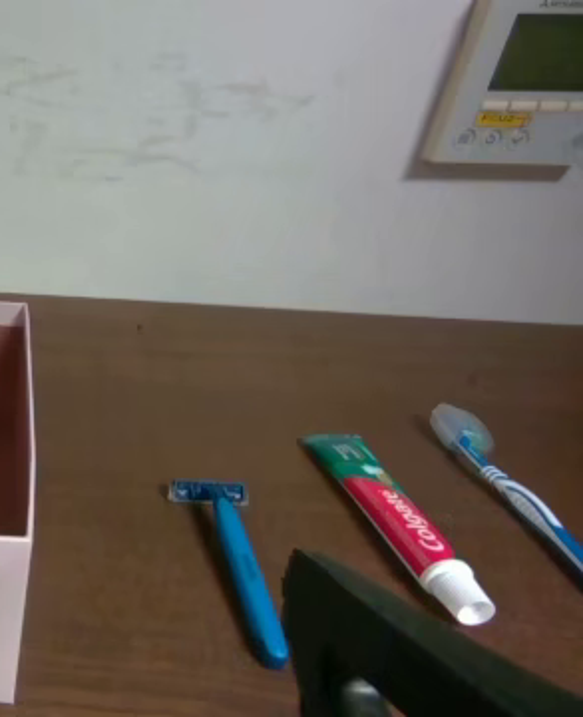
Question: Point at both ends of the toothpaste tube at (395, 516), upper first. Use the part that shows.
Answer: (321, 428) and (484, 621)

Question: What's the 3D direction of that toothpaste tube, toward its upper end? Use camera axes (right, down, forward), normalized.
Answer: x=-0.35, y=-0.43, z=0.83

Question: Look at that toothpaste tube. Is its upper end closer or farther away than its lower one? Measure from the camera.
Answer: Farther away

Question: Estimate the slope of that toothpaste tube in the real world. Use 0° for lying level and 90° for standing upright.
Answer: 3°

